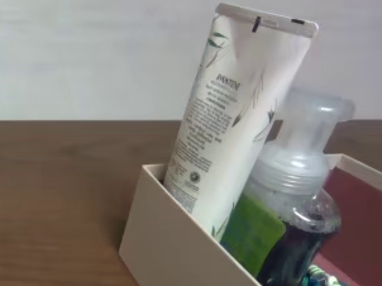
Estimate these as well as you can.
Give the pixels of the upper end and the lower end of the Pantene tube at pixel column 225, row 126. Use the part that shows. column 268, row 8 and column 187, row 230
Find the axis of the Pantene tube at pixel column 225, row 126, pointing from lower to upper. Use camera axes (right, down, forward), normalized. (0.26, -0.93, -0.25)
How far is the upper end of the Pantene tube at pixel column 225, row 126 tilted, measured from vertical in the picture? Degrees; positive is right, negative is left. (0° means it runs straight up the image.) 20
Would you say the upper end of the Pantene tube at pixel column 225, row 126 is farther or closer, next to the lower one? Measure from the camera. closer
